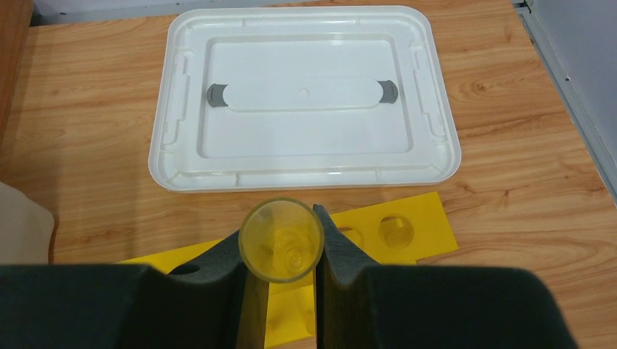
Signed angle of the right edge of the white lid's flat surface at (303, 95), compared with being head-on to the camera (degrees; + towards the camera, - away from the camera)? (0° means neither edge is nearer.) 0
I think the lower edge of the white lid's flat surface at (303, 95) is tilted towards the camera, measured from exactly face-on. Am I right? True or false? True
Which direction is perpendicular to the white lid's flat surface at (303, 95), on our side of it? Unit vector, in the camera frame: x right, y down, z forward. [0.02, -0.34, -0.94]
